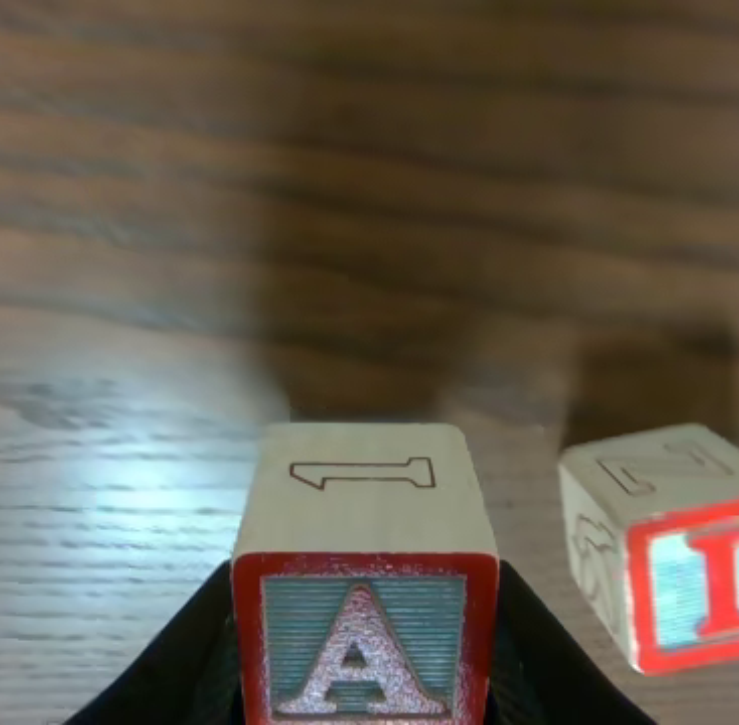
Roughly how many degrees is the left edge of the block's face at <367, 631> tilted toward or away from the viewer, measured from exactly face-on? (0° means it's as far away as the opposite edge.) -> 4° toward
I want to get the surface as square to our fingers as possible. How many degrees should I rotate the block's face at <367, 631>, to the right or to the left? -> turn it 3° left
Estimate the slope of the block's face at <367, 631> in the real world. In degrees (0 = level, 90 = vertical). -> 1°
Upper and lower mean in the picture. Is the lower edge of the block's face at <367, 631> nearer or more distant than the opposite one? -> more distant
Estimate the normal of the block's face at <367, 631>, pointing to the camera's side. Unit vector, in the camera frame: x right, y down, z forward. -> [0.06, 0.26, -0.97]
